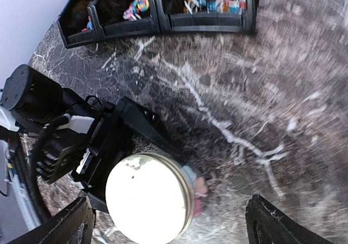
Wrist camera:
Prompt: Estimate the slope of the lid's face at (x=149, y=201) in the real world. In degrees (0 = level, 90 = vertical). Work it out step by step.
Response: Normal (right, down, forward): x=-0.46, y=-0.18, z=-0.87
Up: x=-0.38, y=-0.21, z=-0.90
Result: 5 degrees.

